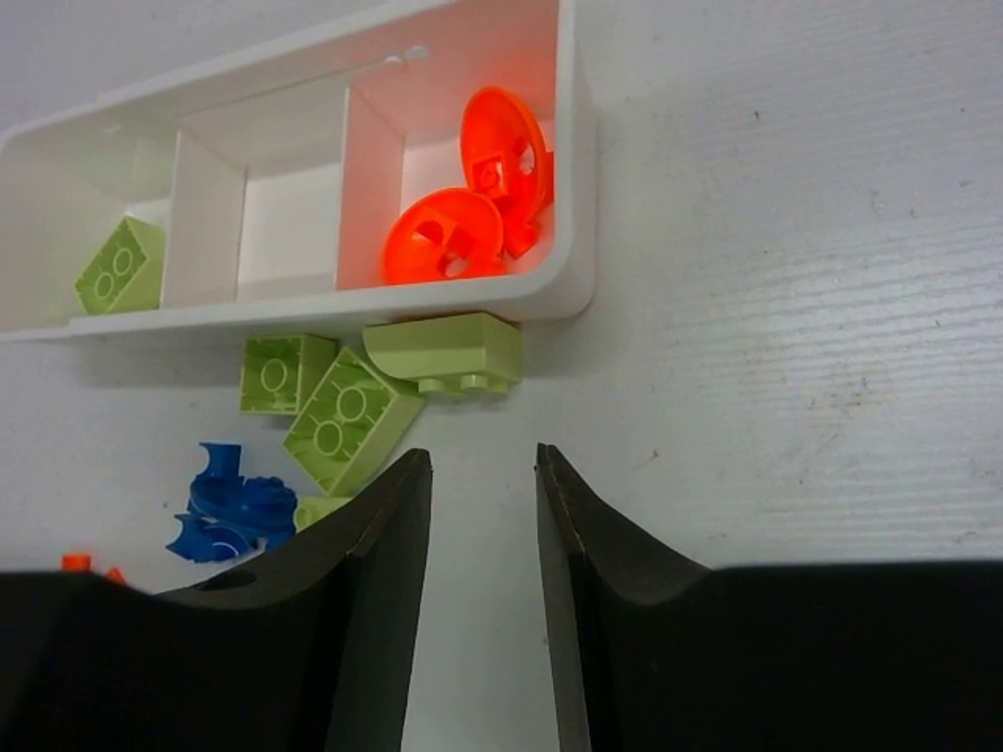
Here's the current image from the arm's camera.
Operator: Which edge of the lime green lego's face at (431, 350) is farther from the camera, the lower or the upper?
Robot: The upper edge.
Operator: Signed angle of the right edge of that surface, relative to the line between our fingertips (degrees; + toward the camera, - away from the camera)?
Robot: 23
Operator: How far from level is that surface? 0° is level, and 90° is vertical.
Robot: 2°.
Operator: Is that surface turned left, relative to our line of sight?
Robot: Yep.
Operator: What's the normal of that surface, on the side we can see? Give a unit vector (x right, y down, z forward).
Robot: (-0.40, -0.09, -0.91)
